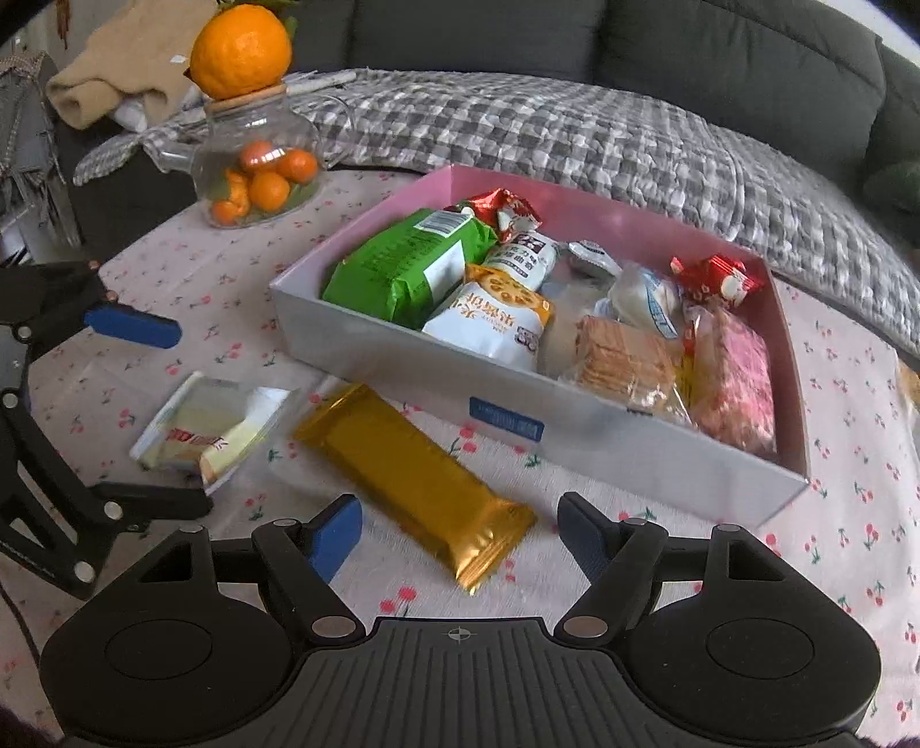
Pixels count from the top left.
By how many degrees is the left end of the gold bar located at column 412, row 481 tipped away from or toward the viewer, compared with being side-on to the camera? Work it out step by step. Ends: left column 322, row 397; right column 506, row 561
Axis, right to left (right, down, forward): x=-0.72, y=-0.50, z=0.48
Result: away from the viewer by 27°
